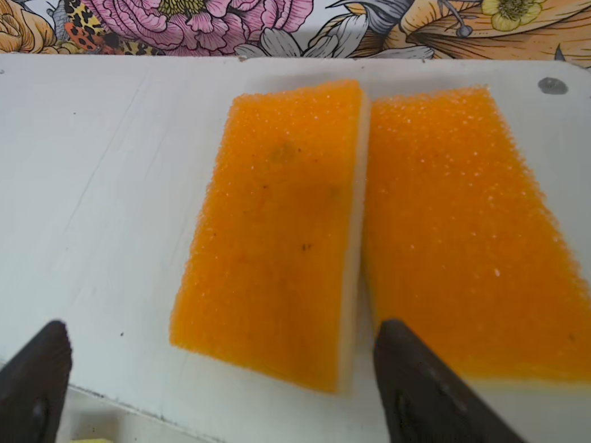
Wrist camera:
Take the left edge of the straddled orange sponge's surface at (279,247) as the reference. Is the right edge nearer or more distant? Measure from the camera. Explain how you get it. Normal (right, down, forward): x=-0.12, y=-0.43, z=-0.90
Result: Nearer.
